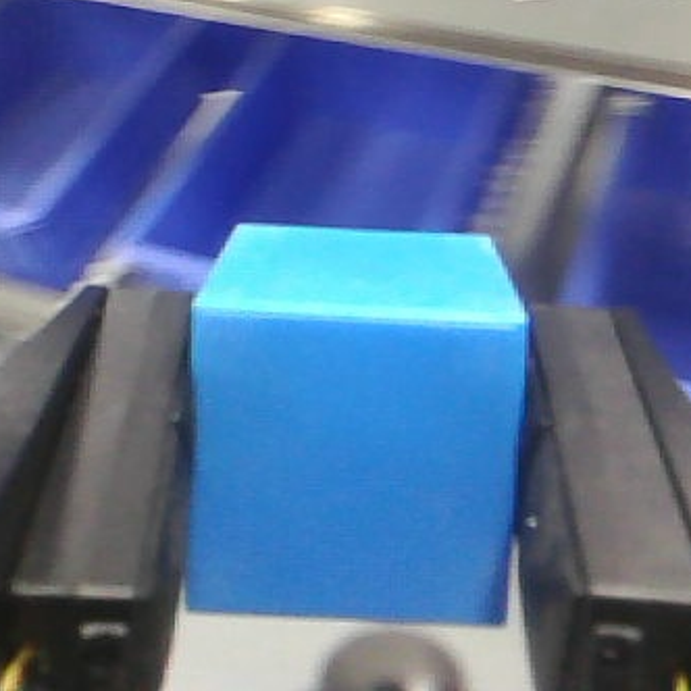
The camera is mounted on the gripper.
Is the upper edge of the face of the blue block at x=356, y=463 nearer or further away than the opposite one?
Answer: Nearer
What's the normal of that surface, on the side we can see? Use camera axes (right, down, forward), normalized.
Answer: x=-0.02, y=0.50, z=-0.87
